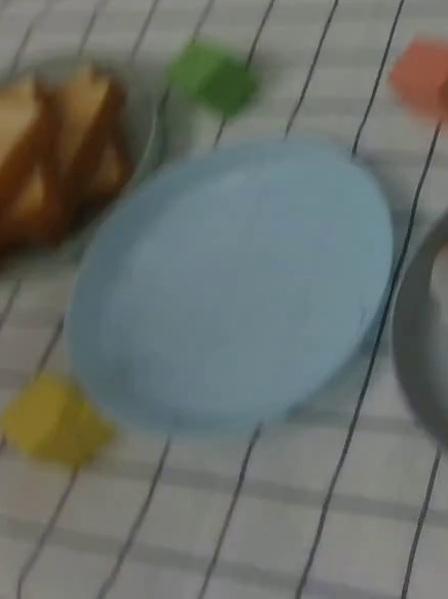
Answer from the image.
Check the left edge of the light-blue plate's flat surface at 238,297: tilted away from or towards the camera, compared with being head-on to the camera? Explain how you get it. Normal (right, down, forward): [-0.52, -0.42, -0.75]
Result: away from the camera
